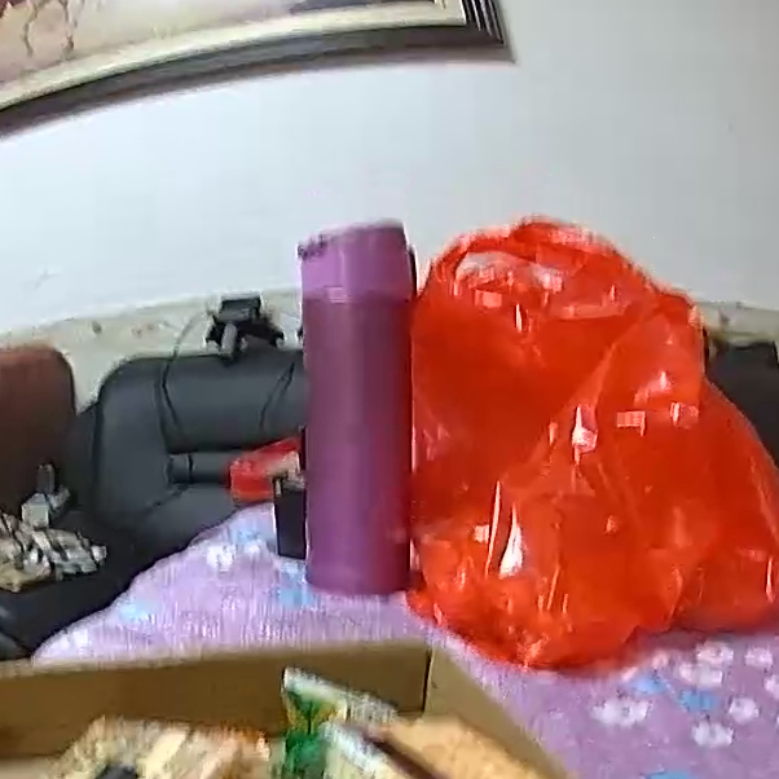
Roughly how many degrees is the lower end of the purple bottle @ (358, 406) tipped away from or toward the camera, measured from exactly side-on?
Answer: toward the camera by 3°
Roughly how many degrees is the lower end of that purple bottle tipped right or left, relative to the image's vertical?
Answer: left by 2°
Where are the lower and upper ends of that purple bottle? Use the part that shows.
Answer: (348, 593) and (359, 220)
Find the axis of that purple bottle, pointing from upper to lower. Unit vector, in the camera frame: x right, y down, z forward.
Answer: [-0.06, 1.00, -0.07]
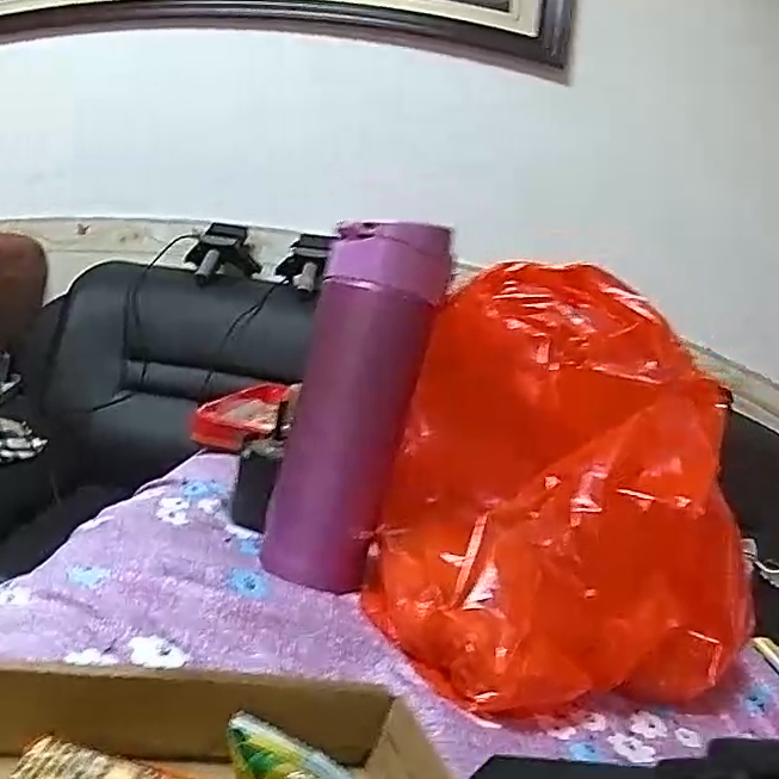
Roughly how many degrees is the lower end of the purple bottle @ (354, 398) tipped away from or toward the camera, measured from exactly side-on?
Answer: away from the camera by 2°
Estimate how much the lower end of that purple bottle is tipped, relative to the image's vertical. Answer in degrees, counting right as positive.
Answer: -13
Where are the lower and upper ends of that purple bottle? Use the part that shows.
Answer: (309, 586) and (395, 213)
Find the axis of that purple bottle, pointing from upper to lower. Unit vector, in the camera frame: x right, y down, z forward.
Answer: [-0.25, 0.97, 0.01]
